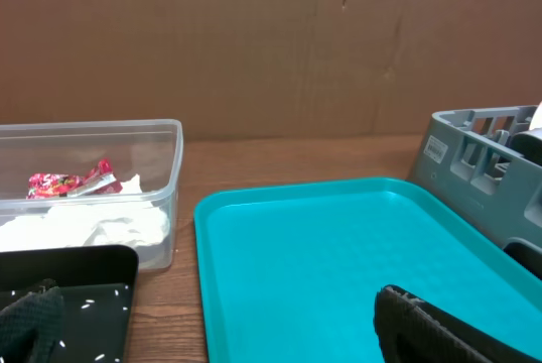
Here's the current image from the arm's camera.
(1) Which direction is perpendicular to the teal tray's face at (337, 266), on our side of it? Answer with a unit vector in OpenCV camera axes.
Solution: x=0.05, y=-0.86, z=-0.50
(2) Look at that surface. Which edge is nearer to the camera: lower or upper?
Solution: lower
